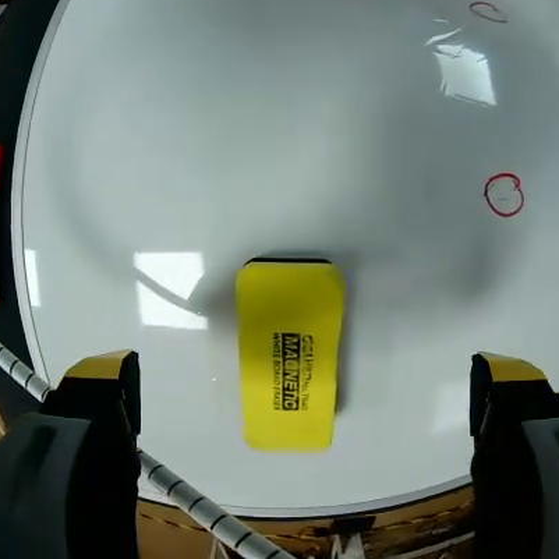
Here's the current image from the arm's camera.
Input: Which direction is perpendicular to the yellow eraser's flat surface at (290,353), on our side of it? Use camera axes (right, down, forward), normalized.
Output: (-0.02, 0.18, -0.98)
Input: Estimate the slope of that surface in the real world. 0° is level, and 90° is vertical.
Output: 1 deg
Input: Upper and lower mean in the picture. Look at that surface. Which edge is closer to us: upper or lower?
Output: the upper edge
